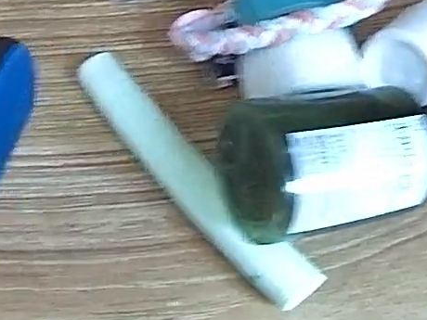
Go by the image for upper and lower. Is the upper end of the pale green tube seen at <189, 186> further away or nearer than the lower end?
further away
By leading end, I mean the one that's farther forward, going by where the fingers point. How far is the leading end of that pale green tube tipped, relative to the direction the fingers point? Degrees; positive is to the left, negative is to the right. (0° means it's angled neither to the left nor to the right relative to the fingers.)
42
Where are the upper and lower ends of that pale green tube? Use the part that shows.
<88, 57> and <298, 305>
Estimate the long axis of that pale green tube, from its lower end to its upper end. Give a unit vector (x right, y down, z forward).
x=-0.61, y=-0.72, z=0.32
